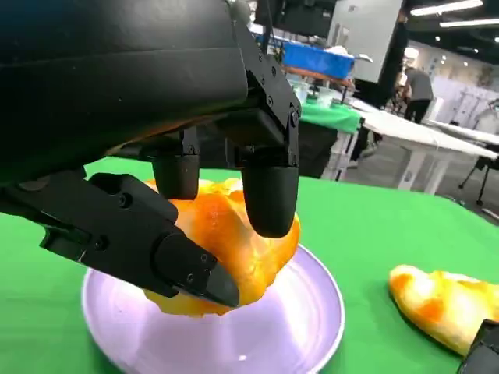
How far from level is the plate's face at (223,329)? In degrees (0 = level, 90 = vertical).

1°

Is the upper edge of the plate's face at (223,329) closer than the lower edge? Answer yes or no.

no

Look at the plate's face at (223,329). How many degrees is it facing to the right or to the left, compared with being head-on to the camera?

10° right

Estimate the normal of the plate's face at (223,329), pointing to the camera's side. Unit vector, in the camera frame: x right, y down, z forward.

(0.18, -0.90, -0.39)

